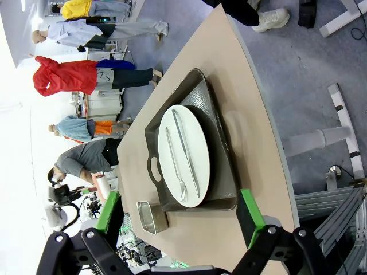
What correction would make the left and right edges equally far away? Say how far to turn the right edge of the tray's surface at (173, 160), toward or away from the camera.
turn it away from the camera by 60 deg
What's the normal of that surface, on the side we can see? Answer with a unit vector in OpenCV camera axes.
(-0.83, 0.06, -0.55)
